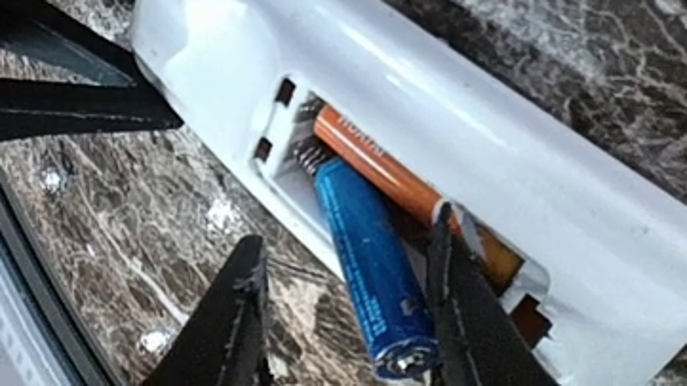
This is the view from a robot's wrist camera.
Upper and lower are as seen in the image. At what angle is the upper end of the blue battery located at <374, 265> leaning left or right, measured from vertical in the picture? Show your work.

Ends: upper <333, 154>; lower <418, 376>
Result: 21 deg left

